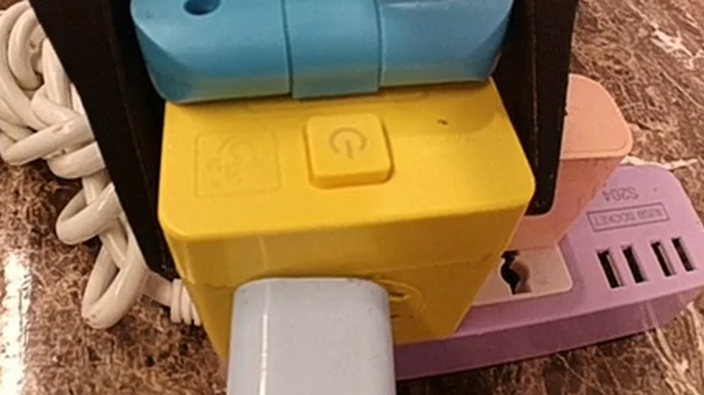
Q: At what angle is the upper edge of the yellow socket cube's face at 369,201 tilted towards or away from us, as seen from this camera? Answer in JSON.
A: {"direction": "away", "degrees": 27}
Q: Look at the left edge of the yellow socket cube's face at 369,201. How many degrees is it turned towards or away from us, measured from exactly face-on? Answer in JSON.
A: {"direction": "towards", "degrees": 6}
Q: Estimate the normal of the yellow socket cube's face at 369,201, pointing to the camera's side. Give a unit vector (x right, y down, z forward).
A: [0.06, -0.46, -0.89]
